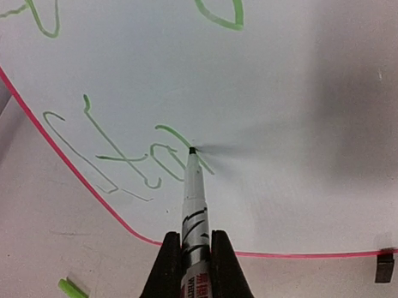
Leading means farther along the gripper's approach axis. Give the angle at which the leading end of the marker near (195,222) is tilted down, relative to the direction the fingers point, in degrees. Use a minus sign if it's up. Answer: 12
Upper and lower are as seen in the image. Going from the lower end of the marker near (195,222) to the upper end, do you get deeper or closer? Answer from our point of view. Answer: Deeper.
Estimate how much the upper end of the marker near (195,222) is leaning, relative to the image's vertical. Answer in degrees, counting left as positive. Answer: 1
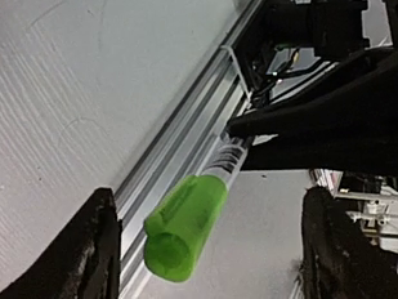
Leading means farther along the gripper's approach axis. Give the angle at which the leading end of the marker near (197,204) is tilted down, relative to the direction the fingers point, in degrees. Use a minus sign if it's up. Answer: 30
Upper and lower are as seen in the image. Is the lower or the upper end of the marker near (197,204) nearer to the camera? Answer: Lower.
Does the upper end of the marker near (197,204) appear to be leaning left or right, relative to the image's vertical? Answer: Right.
